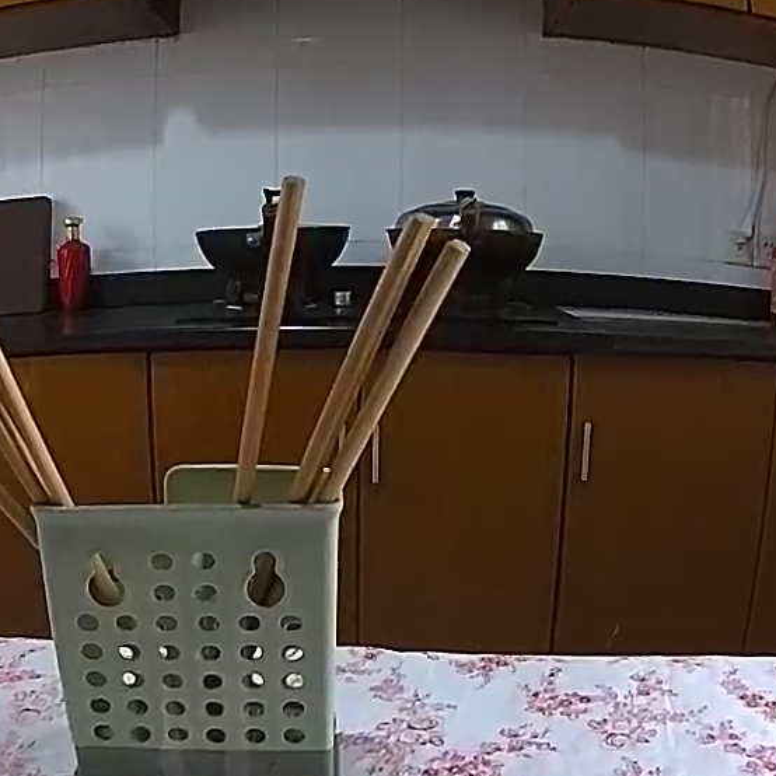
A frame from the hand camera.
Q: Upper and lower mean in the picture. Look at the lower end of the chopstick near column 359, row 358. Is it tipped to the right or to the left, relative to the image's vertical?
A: left
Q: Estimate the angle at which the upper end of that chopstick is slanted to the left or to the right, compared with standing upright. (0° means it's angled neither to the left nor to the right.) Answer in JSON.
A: {"direction": "right", "degrees": 22}
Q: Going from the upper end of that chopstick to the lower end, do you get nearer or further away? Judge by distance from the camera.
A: further away
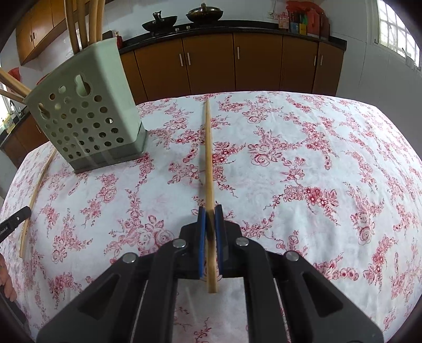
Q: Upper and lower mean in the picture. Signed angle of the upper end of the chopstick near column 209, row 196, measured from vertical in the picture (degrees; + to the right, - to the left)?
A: -2
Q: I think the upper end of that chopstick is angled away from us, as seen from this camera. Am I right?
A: yes
